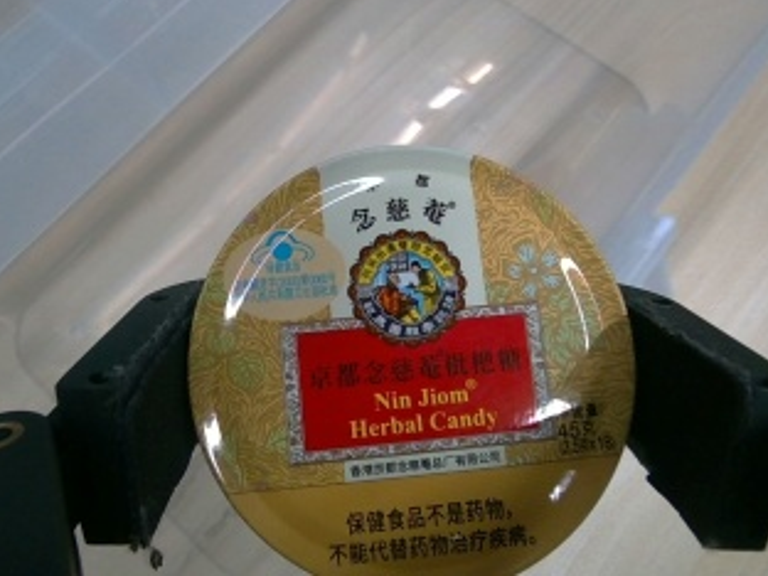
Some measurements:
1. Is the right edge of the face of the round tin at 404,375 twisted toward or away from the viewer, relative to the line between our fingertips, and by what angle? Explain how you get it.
Normal (right, down, forward): x=0.09, y=-0.08, z=-0.99
Line between the fingertips: x=1.00, y=0.00, z=0.05
Result: away from the viewer by 2°
